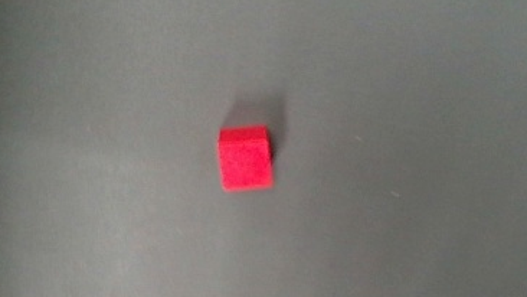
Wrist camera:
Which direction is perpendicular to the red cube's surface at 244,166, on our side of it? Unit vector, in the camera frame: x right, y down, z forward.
[0.04, 0.31, -0.95]
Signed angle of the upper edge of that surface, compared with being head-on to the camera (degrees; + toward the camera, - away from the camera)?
20
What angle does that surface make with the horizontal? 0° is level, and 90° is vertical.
2°
